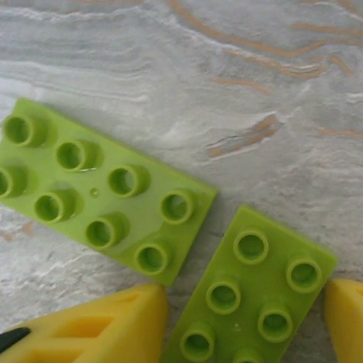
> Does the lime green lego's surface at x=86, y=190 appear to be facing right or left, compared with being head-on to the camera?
left
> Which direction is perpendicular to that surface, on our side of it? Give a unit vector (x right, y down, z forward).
[-0.20, -0.01, -0.98]
